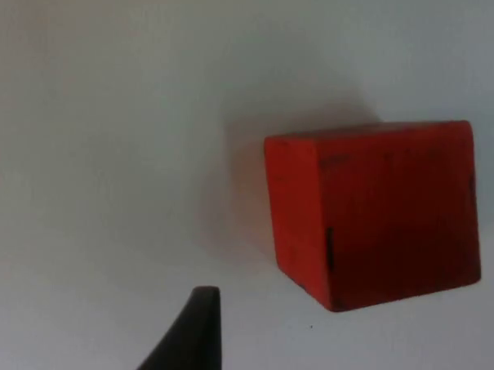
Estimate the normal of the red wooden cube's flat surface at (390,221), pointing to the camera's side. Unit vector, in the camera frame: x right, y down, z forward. (0.21, 0.08, -0.97)
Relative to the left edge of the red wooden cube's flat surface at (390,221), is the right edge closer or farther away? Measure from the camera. farther away
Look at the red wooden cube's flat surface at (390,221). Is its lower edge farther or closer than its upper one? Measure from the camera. farther
